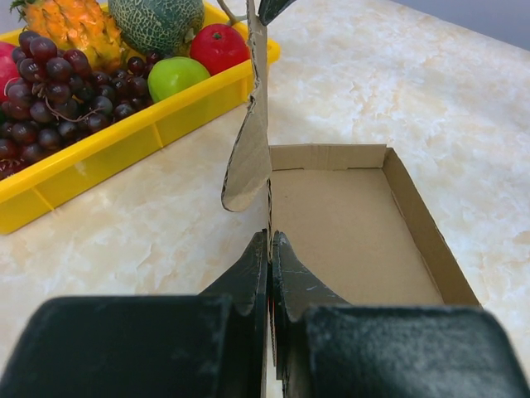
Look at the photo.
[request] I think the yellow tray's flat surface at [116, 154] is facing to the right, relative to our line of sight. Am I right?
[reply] Yes
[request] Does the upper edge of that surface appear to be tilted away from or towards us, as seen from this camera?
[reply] Towards us
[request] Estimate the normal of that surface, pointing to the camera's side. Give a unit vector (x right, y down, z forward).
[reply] [0.67, 0.70, -0.25]
